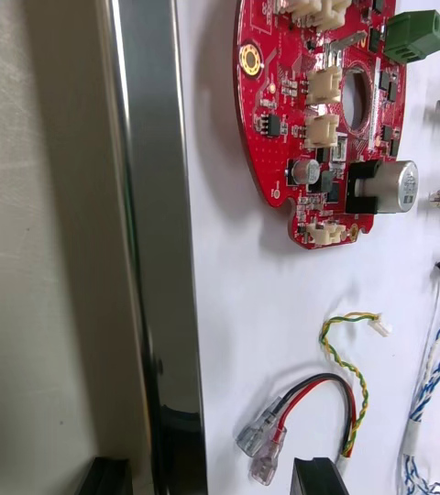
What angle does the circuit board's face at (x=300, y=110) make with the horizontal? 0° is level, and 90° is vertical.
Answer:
5 deg
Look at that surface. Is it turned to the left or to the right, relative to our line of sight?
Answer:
right
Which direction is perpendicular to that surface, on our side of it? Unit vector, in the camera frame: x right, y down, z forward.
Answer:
(0.65, 0.11, -0.75)
